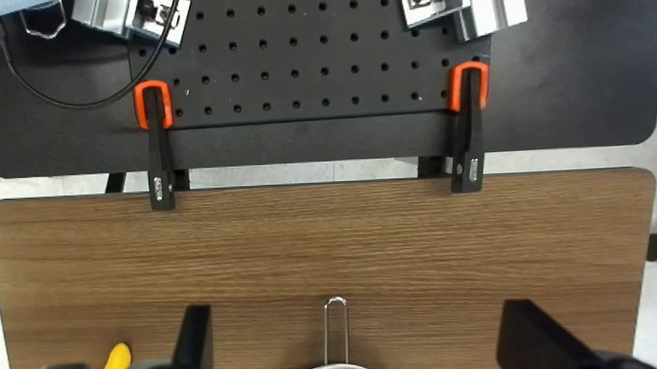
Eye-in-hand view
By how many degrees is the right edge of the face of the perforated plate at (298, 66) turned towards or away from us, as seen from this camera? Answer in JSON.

{"direction": "away", "degrees": 1}

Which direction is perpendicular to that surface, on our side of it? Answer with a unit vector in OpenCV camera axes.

x=0.08, y=0.12, z=-0.99

